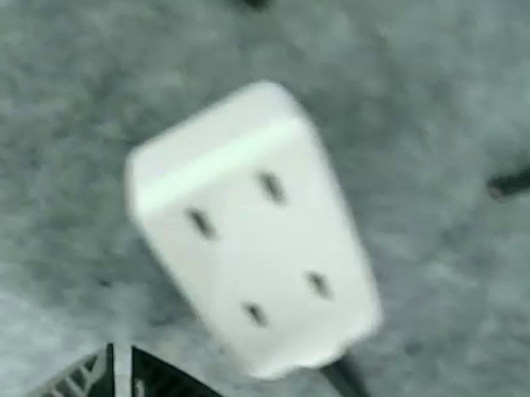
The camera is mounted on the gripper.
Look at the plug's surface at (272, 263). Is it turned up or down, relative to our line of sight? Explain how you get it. Normal (right, down, forward): (0.22, 0.38, -0.90)
Result: Down
